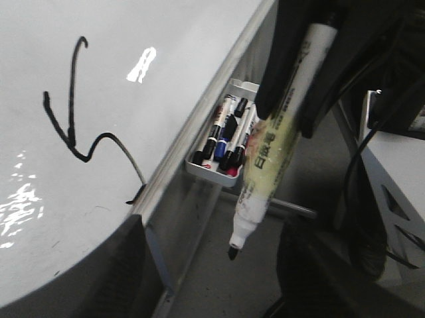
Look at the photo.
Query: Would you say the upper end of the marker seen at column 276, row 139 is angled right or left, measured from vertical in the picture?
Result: right
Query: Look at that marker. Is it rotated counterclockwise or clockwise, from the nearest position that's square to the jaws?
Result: clockwise
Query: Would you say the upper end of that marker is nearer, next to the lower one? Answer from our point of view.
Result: yes
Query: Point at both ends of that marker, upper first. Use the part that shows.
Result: column 322, row 23 and column 233, row 248
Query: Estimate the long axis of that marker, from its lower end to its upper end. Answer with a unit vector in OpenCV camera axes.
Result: [0.28, -0.88, -0.39]
